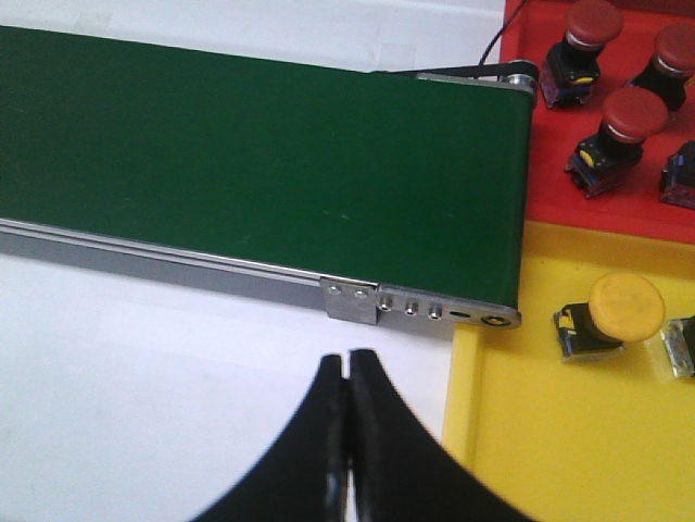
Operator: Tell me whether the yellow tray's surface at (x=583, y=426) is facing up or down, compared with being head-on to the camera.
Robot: up
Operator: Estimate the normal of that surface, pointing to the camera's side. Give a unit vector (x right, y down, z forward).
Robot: [-0.05, -0.40, -0.92]
